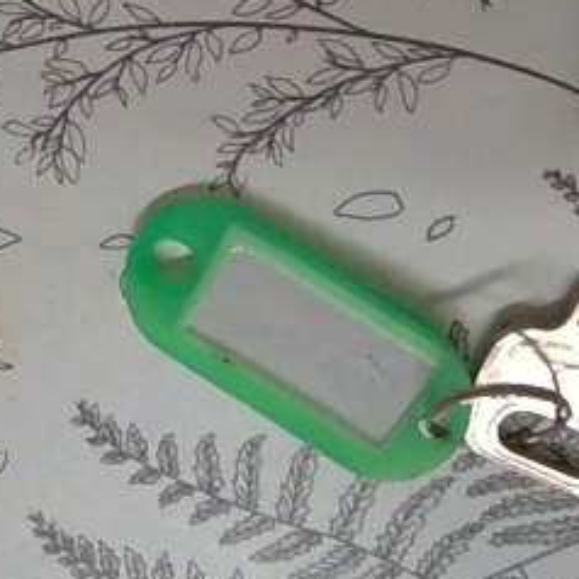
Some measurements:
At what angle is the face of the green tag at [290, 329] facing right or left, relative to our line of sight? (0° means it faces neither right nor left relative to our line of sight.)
Left by 3 deg.
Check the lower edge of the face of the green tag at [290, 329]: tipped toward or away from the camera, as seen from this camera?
Away.
